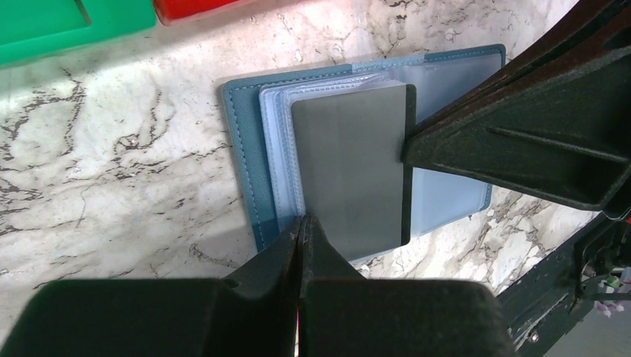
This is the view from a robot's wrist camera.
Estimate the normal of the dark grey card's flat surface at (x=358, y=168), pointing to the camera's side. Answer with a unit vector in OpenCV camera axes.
(0.24, 0.30, -0.92)

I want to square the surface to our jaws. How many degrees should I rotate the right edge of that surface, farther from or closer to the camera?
Turn it closer to the camera by 14°

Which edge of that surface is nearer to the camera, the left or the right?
Left

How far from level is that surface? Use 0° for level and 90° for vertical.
16°

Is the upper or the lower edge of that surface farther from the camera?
Lower

